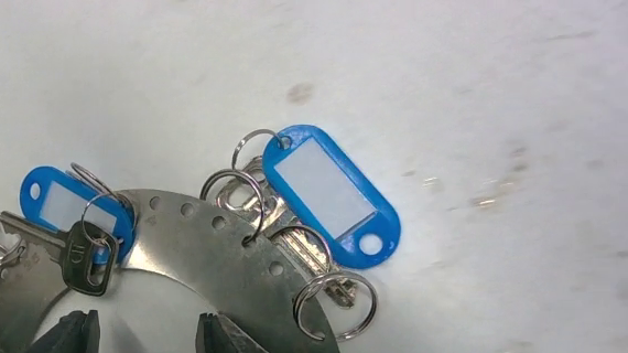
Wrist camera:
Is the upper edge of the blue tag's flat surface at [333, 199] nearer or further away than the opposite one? Further away
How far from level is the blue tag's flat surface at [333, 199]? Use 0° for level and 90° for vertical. 1°
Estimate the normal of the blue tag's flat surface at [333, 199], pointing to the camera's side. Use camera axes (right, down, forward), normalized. (-0.09, -0.26, -0.96)
